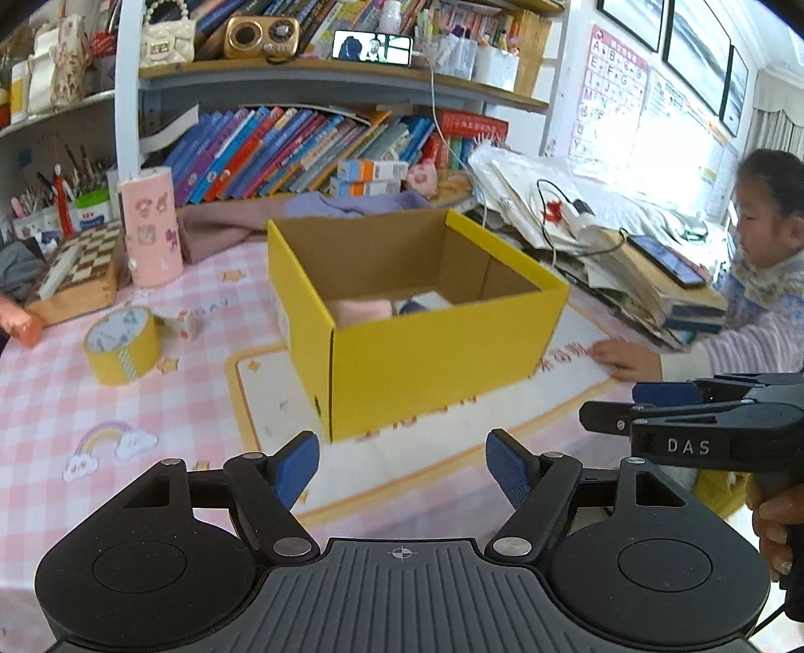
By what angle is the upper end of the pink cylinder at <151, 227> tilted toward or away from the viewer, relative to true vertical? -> Away by 2°.
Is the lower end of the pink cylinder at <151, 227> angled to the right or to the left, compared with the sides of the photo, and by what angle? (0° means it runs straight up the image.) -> Right by 7°.
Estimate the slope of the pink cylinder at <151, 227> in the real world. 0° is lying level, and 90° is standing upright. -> 88°.
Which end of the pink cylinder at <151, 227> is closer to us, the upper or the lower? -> Upper.
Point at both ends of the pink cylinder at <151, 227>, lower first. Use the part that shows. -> <160, 285> and <146, 169>
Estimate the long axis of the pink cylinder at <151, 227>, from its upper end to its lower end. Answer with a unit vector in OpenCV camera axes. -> x=-0.13, y=0.83, z=0.54
